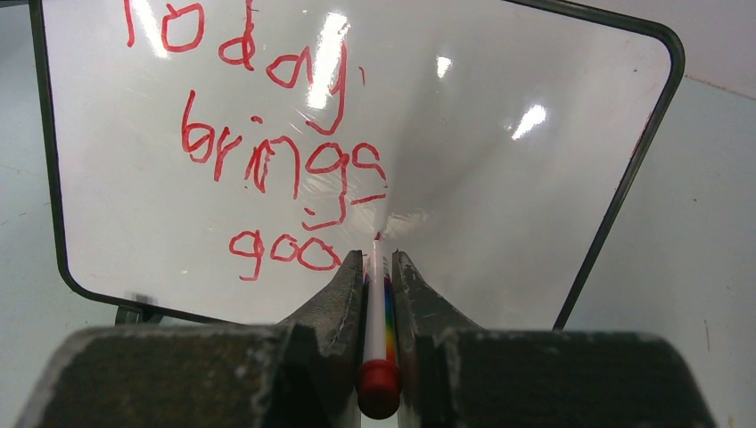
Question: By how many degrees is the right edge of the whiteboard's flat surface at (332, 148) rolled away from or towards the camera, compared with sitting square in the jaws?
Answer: towards by 3 degrees

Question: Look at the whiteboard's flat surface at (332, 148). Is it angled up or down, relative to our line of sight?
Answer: down

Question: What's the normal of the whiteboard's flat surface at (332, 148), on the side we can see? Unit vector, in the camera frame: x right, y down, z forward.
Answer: x=-0.06, y=0.35, z=-0.93

